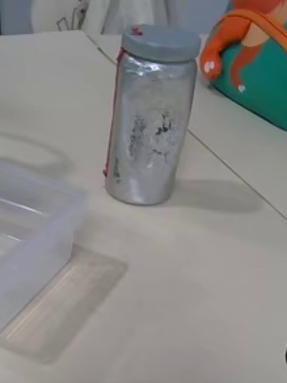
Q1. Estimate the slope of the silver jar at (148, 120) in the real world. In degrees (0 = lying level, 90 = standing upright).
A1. 86 deg

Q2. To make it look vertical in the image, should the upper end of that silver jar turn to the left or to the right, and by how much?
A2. Turn it 11 deg to the left

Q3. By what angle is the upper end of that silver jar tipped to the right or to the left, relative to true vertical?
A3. 2 deg to the right

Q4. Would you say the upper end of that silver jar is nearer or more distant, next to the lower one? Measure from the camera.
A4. Nearer

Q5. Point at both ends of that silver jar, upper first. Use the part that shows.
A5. (167, 26) and (132, 203)

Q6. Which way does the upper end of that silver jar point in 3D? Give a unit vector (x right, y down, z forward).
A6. x=0.18, y=-0.89, z=-0.42

